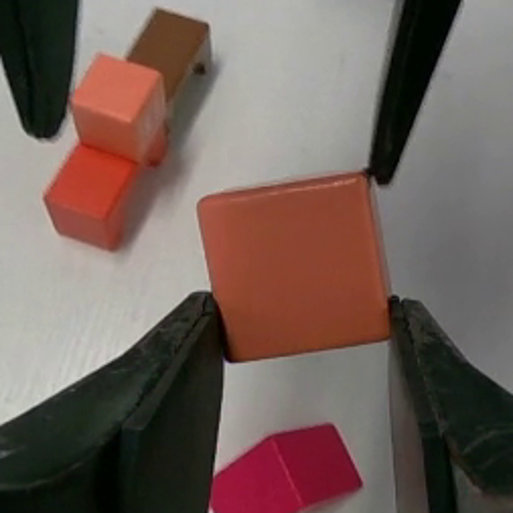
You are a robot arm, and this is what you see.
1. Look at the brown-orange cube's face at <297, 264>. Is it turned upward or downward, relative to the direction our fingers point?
upward
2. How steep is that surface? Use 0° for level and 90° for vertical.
38°
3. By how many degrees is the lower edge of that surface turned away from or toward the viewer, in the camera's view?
10° away from the viewer
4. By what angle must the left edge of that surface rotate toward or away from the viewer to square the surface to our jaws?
turn it 2° toward the viewer
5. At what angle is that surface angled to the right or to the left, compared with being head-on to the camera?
6° to the left
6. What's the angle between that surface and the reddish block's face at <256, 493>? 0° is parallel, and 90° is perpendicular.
34°
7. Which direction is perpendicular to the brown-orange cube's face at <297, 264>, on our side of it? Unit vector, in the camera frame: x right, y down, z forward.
x=-0.15, y=0.16, z=-0.98
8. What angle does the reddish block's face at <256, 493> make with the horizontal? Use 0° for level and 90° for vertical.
44°
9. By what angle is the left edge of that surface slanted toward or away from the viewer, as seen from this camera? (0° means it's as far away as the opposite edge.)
40° away from the viewer
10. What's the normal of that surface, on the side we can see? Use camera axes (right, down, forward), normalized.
x=-0.63, y=-0.09, z=-0.77
